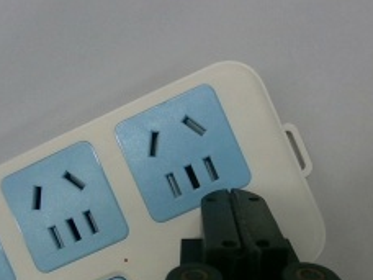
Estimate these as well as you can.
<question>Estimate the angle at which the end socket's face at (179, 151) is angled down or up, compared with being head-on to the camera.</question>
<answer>5° up.</answer>
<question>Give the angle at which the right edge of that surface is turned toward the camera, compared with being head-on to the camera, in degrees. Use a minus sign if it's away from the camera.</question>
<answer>7</answer>
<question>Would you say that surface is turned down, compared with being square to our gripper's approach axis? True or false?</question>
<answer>False.</answer>
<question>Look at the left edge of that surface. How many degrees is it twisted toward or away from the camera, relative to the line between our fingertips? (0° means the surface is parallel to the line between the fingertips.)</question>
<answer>4° away from the camera.</answer>
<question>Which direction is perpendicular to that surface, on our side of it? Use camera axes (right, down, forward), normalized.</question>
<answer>(-0.11, -0.11, -0.99)</answer>
